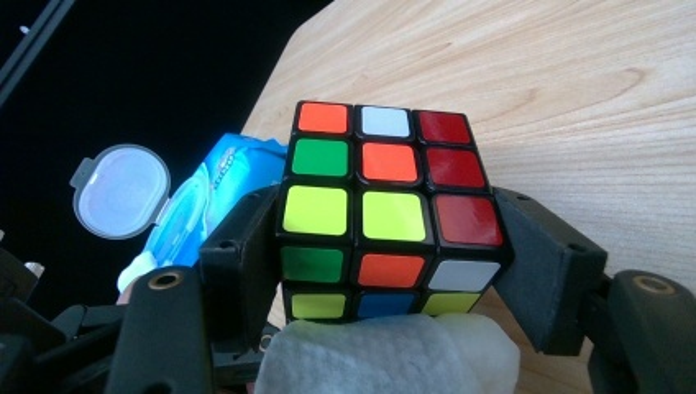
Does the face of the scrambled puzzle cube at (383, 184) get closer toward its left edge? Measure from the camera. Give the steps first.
Normal (right, down, forward): (0.10, -0.64, -0.76)
Result: Yes
